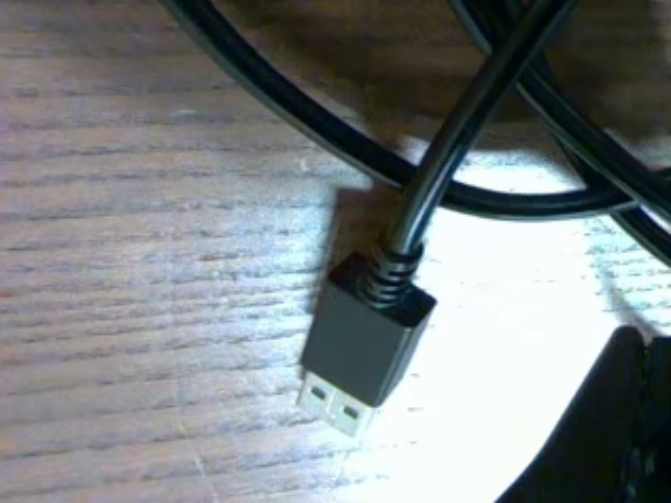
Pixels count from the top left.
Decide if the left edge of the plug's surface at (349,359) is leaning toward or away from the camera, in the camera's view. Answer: away
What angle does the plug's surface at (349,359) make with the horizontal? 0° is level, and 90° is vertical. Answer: 26°
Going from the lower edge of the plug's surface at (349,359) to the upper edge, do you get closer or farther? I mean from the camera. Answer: closer
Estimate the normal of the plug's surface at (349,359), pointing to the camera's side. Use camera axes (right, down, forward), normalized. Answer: [-0.53, 0.54, -0.65]
